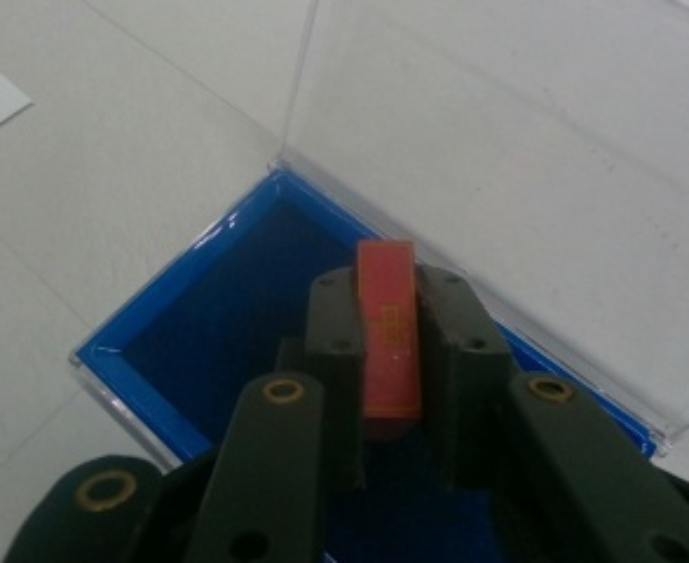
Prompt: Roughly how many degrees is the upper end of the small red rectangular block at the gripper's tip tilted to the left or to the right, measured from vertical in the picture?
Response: left by 5 degrees

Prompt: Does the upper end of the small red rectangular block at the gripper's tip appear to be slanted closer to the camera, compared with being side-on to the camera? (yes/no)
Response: no

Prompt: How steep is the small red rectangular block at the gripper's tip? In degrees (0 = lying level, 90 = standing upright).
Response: 1 degree

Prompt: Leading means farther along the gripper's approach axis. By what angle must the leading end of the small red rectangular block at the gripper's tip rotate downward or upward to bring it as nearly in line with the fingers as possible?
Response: turn it down by 47 degrees

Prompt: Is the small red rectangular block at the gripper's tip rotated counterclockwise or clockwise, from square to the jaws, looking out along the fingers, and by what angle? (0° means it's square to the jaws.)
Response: CCW by 4 degrees

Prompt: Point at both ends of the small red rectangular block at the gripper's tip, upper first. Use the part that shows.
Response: [381, 241] and [399, 439]

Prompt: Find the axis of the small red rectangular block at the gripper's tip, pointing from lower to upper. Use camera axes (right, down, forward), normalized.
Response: x=-0.05, y=-0.90, z=0.42

